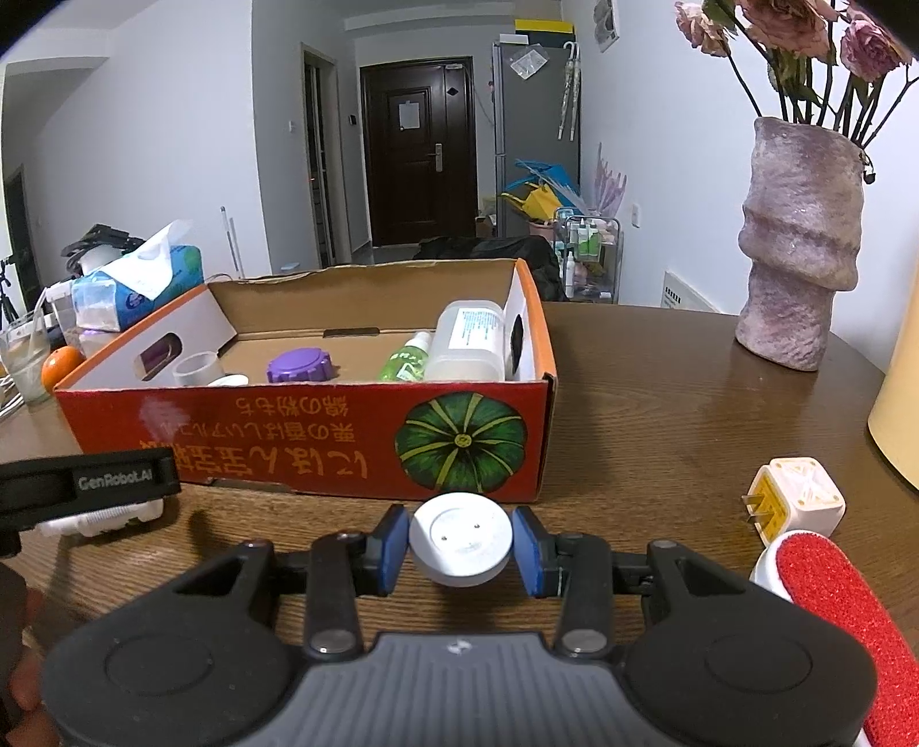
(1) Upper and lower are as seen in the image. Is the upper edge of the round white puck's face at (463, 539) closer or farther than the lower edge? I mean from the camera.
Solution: Farther.
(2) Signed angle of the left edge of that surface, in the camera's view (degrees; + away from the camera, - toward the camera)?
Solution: -1
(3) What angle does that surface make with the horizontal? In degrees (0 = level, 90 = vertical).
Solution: 8 deg.
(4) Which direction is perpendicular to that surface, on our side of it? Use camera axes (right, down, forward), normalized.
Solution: x=0.01, y=-0.81, z=-0.58
